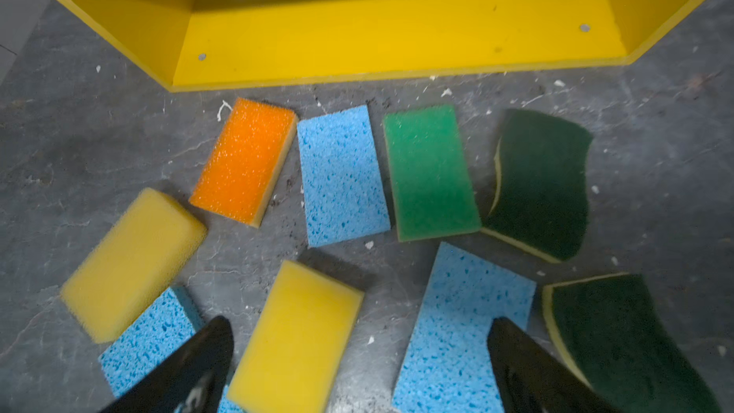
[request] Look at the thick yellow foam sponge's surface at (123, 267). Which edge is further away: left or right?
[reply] Left
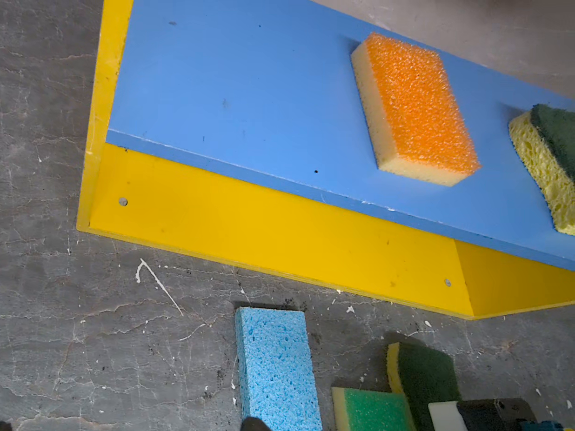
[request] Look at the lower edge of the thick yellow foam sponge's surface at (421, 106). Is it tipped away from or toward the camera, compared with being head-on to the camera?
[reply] Toward
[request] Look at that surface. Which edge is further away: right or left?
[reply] Right
